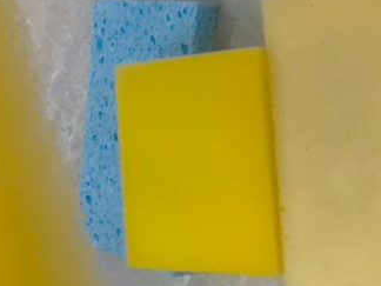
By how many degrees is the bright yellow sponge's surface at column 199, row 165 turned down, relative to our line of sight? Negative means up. 4
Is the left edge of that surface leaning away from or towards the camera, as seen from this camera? away
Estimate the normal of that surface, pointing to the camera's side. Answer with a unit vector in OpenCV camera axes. x=-0.50, y=0.04, z=-0.87
